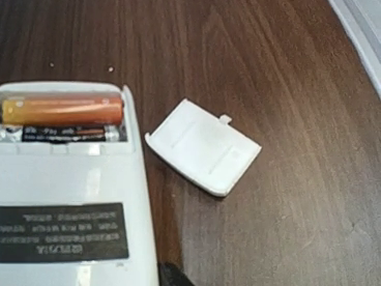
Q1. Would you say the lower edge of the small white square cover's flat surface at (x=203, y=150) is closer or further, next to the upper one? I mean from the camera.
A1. closer

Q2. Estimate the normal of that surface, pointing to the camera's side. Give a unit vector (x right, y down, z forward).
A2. [0.00, -0.52, -0.85]

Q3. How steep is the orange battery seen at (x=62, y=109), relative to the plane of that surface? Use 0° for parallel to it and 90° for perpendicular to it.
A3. 16°

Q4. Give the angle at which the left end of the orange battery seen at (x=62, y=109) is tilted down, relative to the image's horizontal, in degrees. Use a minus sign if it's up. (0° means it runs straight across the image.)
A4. 2

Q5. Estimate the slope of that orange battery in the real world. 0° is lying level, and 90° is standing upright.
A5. 20°

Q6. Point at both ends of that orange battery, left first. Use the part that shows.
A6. (x=1, y=111) and (x=122, y=107)

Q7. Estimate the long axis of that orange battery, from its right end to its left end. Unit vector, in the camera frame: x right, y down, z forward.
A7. [-0.93, 0.06, -0.37]

